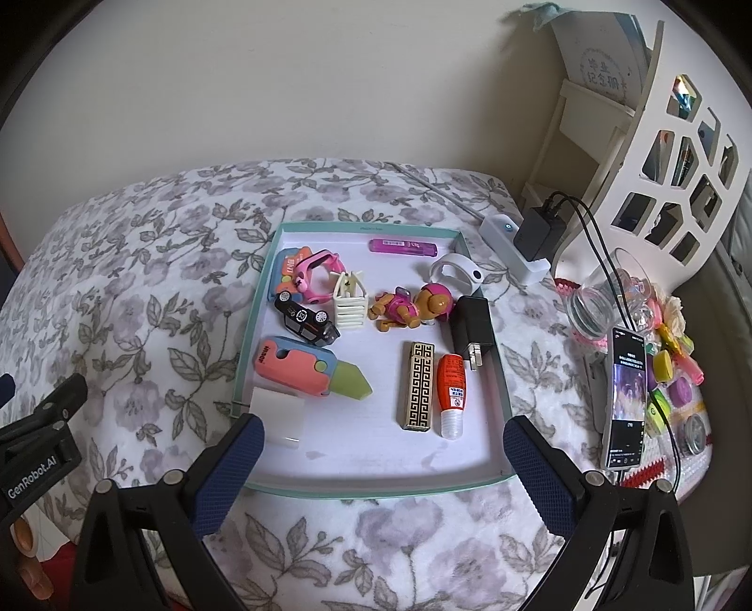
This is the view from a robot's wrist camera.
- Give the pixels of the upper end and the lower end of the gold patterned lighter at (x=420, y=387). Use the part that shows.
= (x=423, y=342) and (x=416, y=431)
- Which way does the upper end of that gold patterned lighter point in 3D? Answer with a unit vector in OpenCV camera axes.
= [0.13, -0.79, 0.60]
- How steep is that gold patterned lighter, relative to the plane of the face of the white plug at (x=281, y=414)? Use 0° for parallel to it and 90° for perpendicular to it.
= 2 deg.
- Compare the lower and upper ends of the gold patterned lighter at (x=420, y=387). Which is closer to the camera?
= Lower.
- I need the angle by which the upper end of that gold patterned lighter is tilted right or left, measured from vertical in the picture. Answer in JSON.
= {"direction": "right", "degrees": 4}
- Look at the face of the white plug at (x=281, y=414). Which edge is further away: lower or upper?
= Upper.
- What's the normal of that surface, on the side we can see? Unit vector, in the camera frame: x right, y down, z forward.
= [0.38, -0.55, -0.74]
